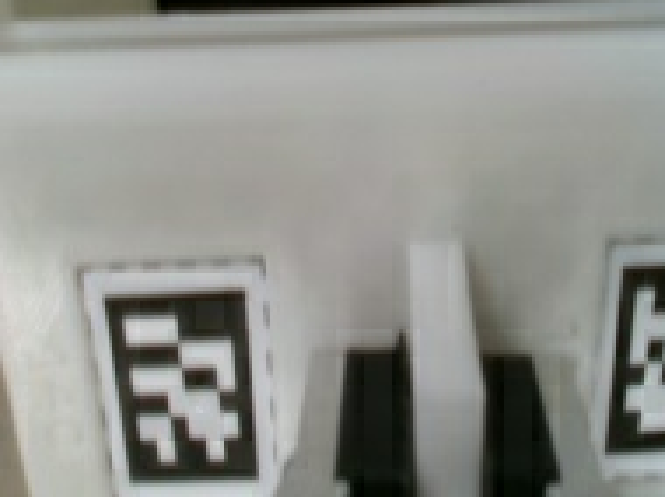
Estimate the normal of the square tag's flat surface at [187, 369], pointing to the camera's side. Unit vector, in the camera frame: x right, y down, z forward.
x=-0.10, y=0.50, z=-0.86

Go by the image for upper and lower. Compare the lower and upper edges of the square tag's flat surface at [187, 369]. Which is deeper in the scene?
The lower edge.

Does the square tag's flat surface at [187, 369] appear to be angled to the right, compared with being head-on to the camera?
No.

